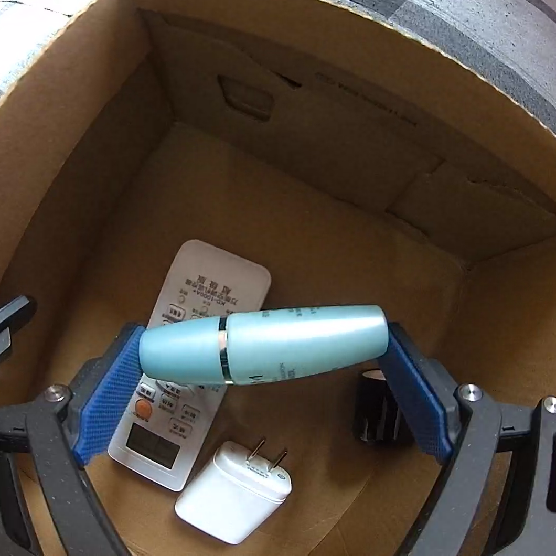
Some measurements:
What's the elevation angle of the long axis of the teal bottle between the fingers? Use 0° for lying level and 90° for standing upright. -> 0°
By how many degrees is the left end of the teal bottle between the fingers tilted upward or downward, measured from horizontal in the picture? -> 6° down
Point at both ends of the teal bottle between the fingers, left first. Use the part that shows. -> (138,354) and (389,329)
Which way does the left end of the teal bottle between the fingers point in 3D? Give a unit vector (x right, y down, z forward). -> (-0.99, 0.11, -0.05)
